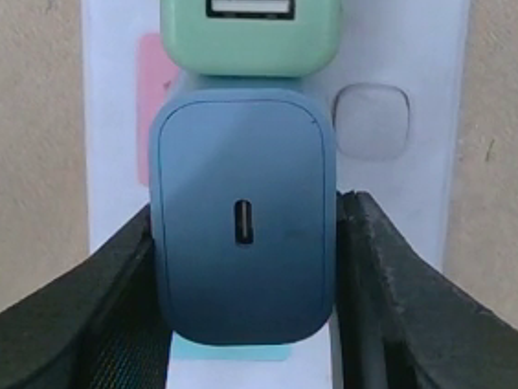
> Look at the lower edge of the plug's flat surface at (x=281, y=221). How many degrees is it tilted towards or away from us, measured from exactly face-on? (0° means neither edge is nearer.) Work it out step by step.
Normal (right, down, forward): (-0.03, 0.36, -0.93)
Result: Away by 23°
